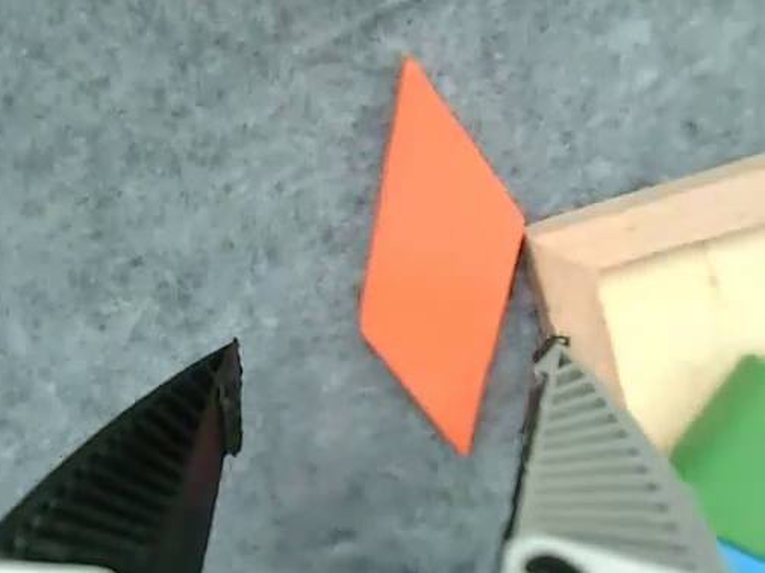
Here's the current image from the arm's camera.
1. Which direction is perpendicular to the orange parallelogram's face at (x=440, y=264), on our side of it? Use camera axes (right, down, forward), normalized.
(0.05, 0.33, -0.94)
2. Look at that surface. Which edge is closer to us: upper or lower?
The upper edge.
